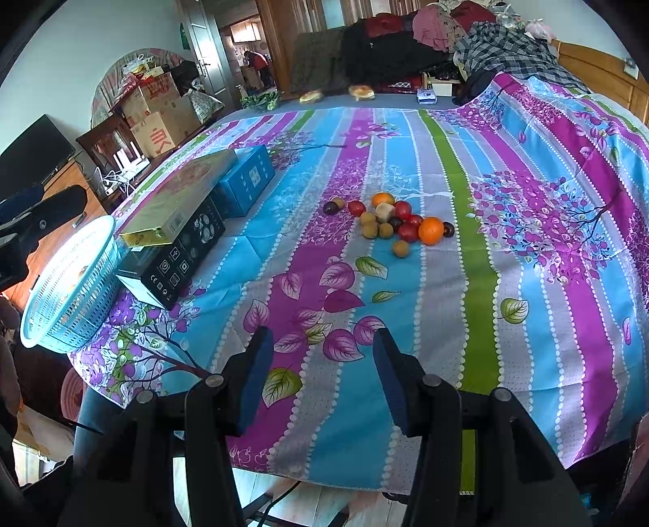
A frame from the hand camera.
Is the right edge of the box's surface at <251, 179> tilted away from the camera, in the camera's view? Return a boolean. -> True
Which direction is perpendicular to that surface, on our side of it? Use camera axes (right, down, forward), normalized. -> (0.96, 0.00, -0.29)
